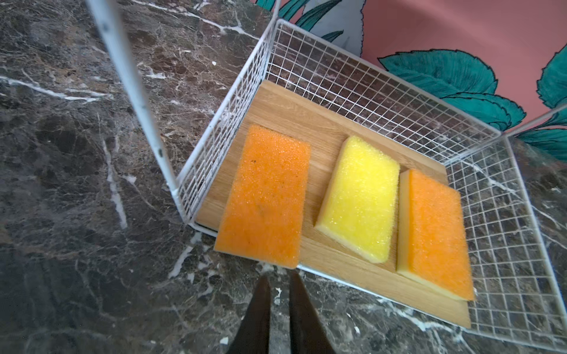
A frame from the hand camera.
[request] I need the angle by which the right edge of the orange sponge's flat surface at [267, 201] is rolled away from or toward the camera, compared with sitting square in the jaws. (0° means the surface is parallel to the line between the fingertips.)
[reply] away by 15 degrees
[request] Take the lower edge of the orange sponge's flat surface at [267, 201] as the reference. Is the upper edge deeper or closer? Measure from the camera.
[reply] deeper
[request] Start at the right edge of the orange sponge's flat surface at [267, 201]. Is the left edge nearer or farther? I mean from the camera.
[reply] nearer
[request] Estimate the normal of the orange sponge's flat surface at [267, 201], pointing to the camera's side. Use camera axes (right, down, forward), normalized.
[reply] x=0.29, y=-0.41, z=-0.87
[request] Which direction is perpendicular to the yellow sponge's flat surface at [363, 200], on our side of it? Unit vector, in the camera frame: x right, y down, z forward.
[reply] x=0.29, y=-0.40, z=-0.87
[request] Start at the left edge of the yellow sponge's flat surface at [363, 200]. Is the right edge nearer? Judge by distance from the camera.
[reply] no
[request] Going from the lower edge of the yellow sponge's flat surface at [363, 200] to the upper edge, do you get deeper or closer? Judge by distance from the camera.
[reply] deeper
